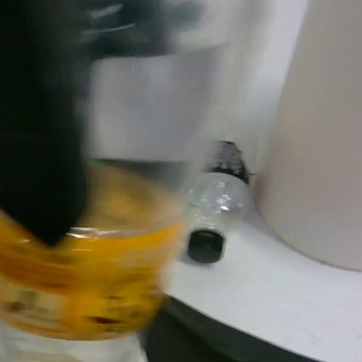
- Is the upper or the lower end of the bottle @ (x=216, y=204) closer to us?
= The lower end.
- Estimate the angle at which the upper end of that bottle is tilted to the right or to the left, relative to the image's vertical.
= 18 degrees to the right.
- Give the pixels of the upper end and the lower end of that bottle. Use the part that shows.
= (x=236, y=143) and (x=197, y=261)
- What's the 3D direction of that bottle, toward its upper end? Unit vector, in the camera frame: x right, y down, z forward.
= x=0.28, y=-0.86, z=0.43
